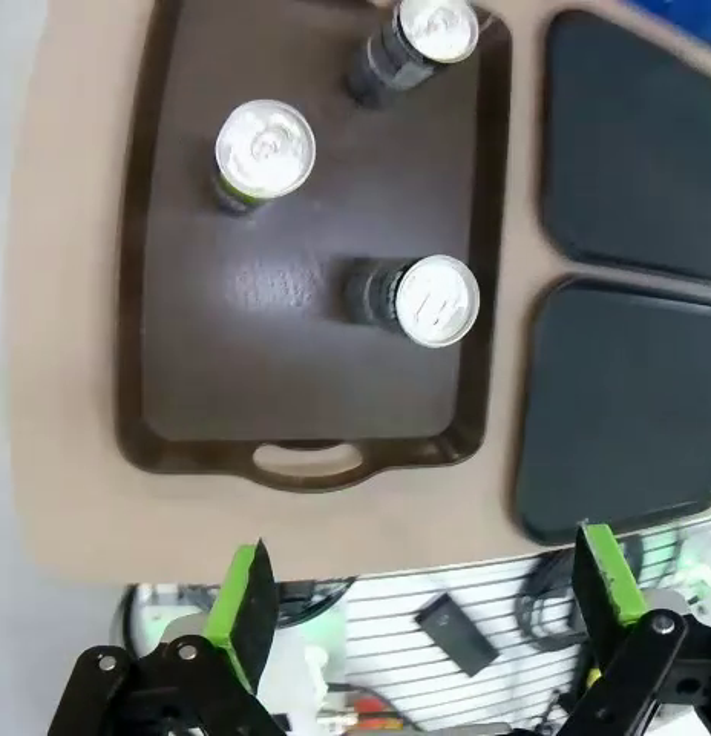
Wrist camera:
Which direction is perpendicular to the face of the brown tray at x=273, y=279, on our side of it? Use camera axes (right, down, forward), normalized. [0.27, 0.16, -0.95]
